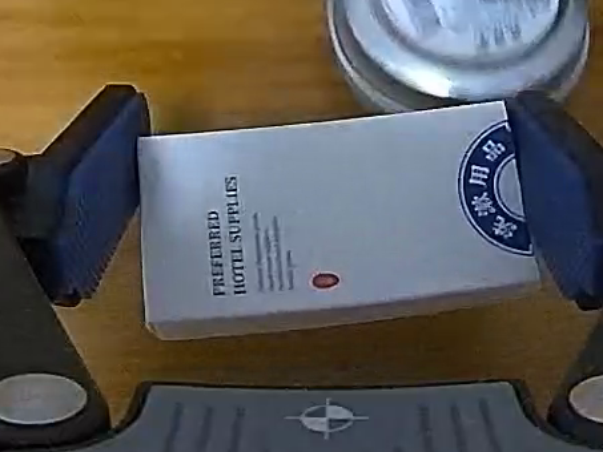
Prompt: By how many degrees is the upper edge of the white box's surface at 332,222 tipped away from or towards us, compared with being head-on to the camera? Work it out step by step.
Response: Normal (right, down, forward): [-0.03, -0.18, -0.98]
Result: 11° away from us

